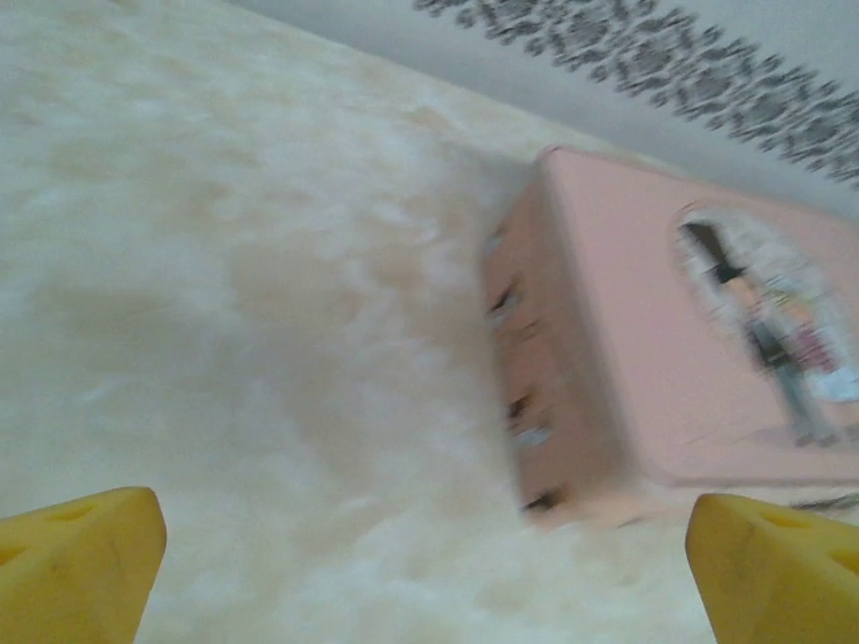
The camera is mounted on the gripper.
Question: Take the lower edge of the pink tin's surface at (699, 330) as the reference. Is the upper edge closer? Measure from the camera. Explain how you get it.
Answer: Normal (right, down, forward): [0.34, -0.50, -0.79]
Result: No.

